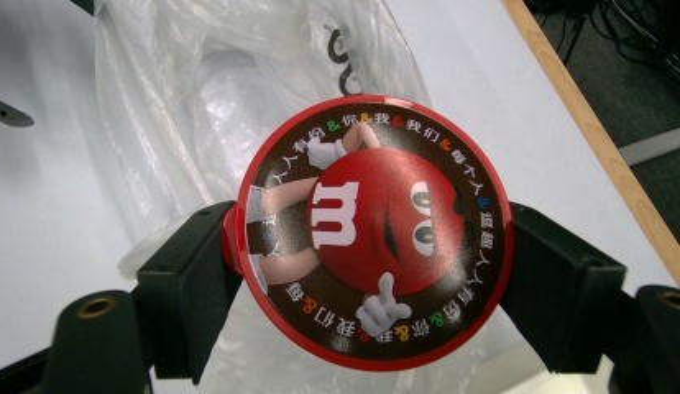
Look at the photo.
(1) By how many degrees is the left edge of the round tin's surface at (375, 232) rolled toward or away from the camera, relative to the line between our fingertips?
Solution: 1° toward
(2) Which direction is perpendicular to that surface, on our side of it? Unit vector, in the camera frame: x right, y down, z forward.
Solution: (0.04, -0.12, -0.99)
